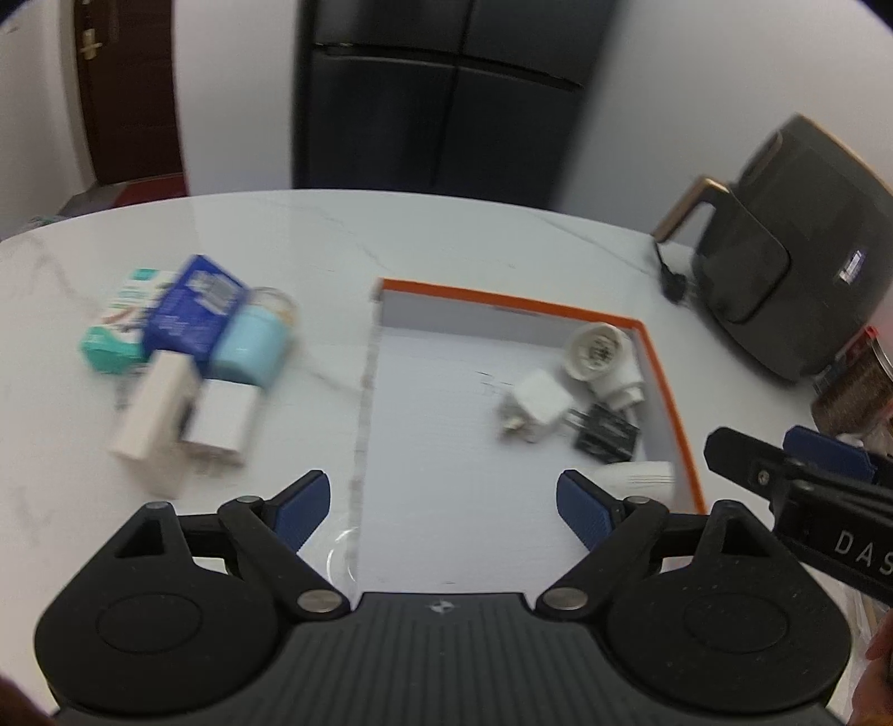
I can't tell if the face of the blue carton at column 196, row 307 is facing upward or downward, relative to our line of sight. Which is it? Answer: Up.
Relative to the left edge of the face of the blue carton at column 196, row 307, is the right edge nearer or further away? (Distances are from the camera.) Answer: Further away.
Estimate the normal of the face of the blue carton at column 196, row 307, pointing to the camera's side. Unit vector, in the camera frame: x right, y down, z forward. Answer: x=0.67, y=-0.46, z=-0.58
